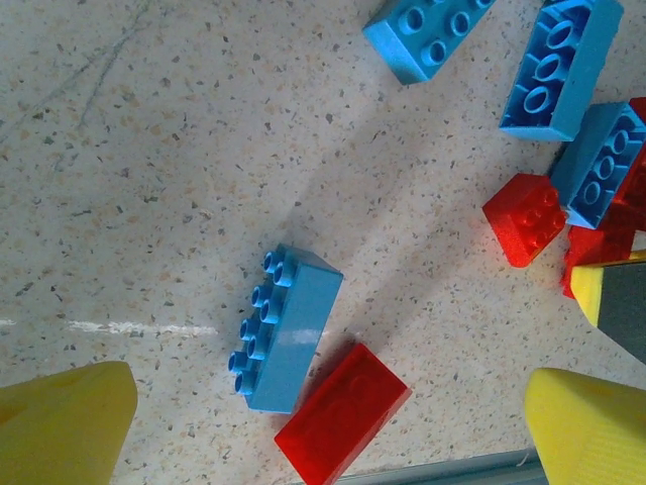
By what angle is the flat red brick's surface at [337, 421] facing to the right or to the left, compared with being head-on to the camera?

Left by 21 deg

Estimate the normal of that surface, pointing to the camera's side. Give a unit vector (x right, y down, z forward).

(-0.38, -0.48, -0.79)

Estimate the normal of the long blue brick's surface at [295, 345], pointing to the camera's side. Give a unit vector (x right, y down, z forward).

(0.35, 0.23, -0.91)

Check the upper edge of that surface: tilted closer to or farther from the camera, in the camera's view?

Closer

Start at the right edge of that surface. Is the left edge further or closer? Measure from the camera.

Closer

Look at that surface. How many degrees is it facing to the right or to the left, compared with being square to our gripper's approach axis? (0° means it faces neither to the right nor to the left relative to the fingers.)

Right by 22 deg

